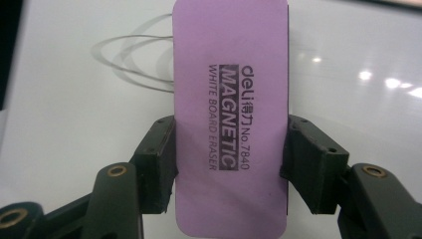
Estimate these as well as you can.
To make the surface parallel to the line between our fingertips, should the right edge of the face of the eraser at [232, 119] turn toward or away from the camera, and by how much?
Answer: turn it 7 degrees away from the camera
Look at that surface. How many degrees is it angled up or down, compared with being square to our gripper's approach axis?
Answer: 10 degrees up
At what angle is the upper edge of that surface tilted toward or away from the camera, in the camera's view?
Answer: 8 degrees toward
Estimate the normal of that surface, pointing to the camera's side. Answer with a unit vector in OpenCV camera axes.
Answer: x=-0.11, y=0.13, z=-0.98
